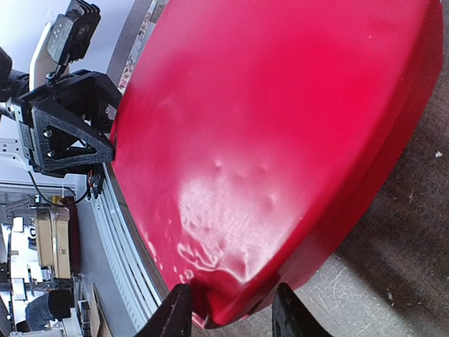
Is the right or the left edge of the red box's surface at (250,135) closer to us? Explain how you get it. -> Normal (right, down, forward): (-0.70, -0.11, -0.71)
Result: Right.
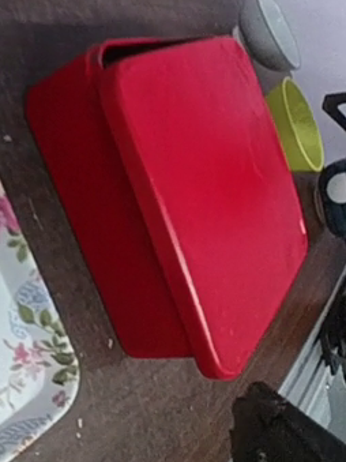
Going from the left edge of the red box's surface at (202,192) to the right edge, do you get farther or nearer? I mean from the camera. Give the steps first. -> Normal (right, down, forward): (0.81, -0.13, -0.58)
Result: Farther.
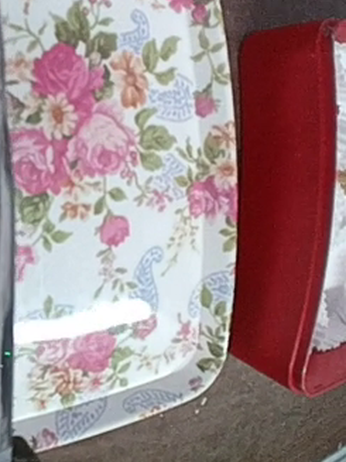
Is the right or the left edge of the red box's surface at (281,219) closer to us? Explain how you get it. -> Normal (right, down, forward): (-0.76, 0.06, -0.64)
Result: Right.
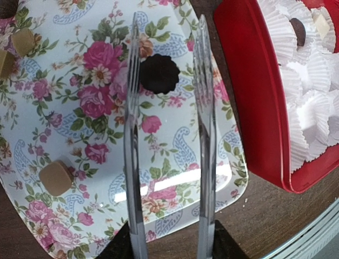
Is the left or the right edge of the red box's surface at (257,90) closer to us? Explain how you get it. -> Normal (right, down, forward): (-0.94, 0.27, -0.20)
Result: Right.
